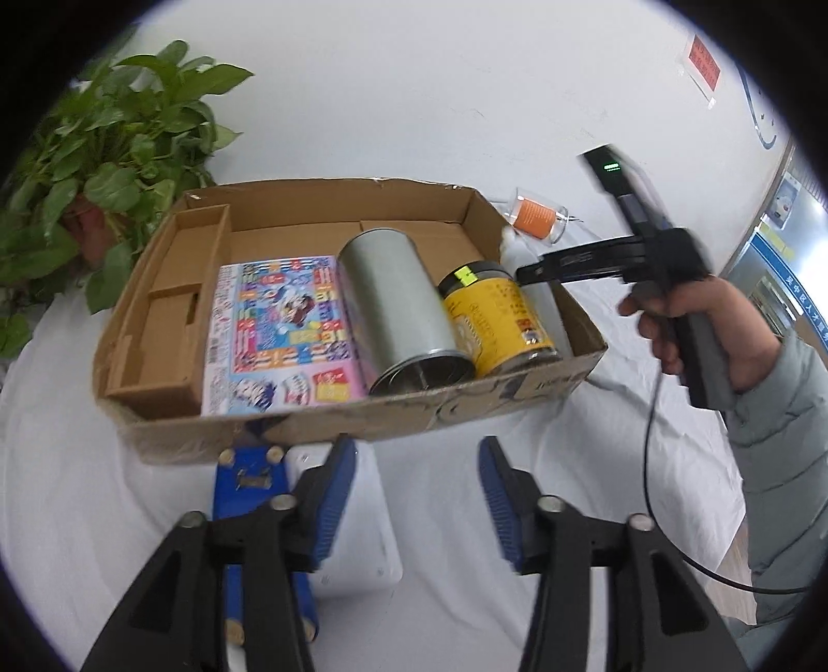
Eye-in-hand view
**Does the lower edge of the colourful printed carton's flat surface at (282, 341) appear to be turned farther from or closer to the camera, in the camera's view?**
Closer

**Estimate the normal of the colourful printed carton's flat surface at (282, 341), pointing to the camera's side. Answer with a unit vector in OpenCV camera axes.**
x=0.20, y=-0.65, z=-0.73

